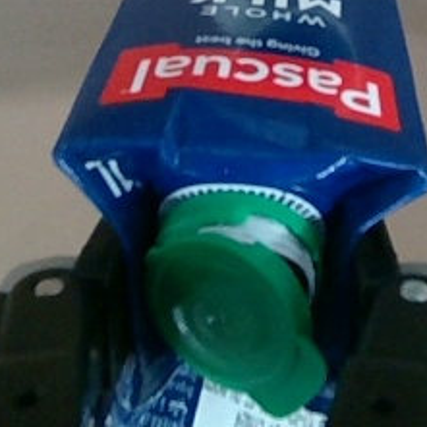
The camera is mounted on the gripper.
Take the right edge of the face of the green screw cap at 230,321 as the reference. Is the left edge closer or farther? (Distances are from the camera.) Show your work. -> Normal (right, down, forward): x=-0.39, y=0.50, z=-0.77
Result: farther
